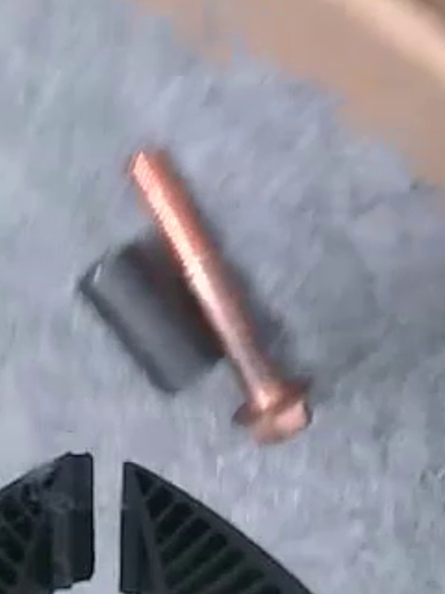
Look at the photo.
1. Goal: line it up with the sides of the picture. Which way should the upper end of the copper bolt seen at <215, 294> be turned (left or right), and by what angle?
turn it 27 deg right
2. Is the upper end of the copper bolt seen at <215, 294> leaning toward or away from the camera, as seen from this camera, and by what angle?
5 deg toward
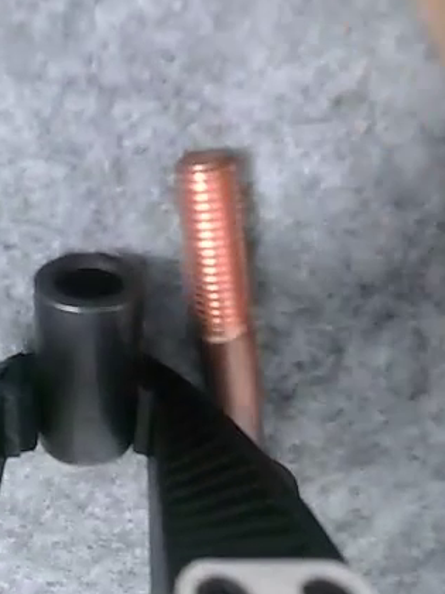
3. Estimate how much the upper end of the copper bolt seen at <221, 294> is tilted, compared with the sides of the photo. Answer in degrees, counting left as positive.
8
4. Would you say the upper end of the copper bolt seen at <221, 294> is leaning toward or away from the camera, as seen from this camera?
toward
